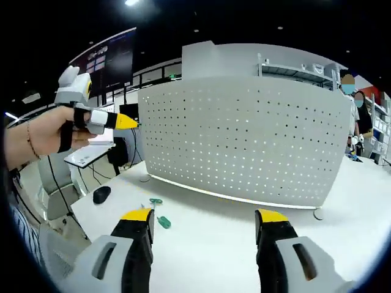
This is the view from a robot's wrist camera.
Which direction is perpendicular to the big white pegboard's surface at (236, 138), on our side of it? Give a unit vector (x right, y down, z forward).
[-0.45, 0.30, -0.84]
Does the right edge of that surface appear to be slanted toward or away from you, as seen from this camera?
Toward.
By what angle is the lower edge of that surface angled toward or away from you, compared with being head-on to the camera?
14° away.
